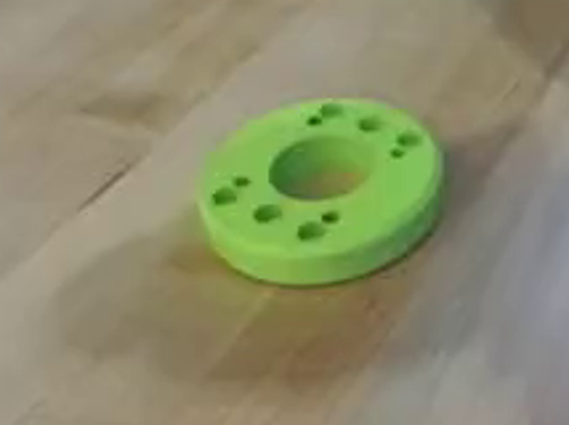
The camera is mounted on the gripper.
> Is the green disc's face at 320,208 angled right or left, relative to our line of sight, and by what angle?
12° left
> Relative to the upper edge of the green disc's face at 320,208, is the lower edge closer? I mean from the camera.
yes
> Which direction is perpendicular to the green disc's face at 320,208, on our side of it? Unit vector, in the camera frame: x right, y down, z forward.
(-0.17, -0.70, -0.69)
